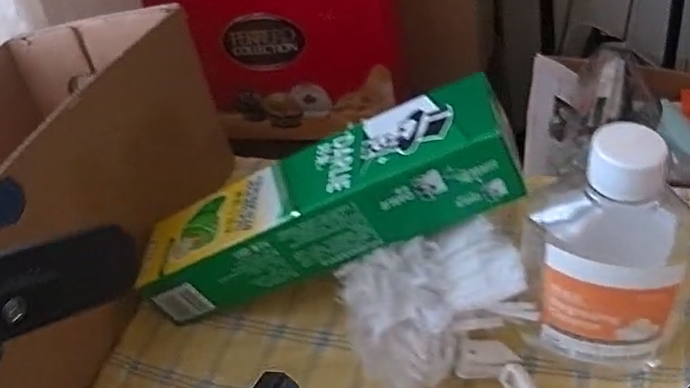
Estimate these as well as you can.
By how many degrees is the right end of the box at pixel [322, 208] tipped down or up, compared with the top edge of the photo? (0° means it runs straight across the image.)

23 deg up

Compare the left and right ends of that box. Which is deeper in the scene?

the left end

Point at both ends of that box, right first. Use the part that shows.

[511, 133] and [138, 288]

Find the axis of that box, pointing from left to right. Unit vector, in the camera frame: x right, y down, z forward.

[0.86, -0.35, -0.37]

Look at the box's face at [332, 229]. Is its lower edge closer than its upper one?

no

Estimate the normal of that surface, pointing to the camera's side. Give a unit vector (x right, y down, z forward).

[-0.08, 0.62, -0.78]

